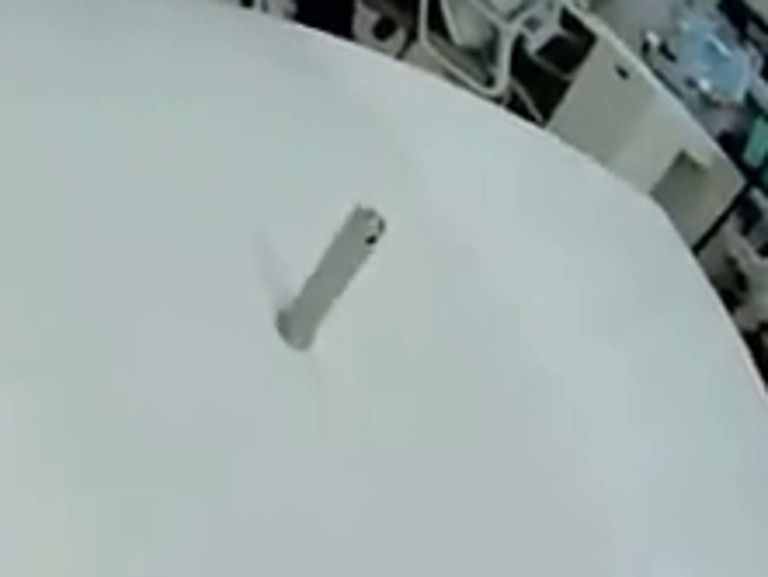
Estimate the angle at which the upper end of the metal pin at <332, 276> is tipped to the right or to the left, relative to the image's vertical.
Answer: To the right by 35°
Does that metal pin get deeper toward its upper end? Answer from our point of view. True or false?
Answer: False
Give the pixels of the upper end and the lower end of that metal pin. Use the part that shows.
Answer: <374, 213> and <287, 338>
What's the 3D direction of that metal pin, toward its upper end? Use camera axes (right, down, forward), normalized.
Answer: (0.57, -0.67, -0.48)
